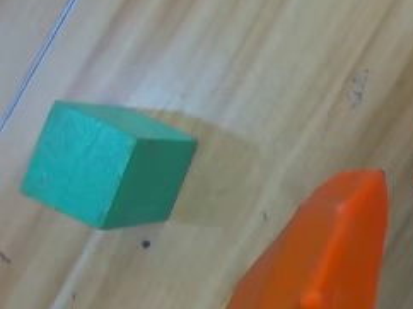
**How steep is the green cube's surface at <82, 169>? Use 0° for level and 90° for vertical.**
1°

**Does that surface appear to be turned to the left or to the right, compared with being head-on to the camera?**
left

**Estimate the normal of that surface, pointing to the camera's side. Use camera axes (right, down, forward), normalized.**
[-0.53, 0.01, -0.85]

